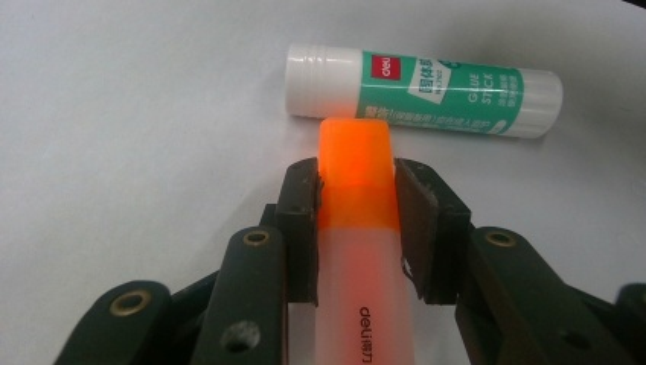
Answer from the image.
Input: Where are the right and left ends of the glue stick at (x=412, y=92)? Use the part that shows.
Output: (x=558, y=113) and (x=286, y=75)
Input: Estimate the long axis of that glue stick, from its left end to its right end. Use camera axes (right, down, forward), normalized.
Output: [0.99, 0.12, 0.05]
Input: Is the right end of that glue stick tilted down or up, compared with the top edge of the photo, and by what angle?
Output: Down by 8°.
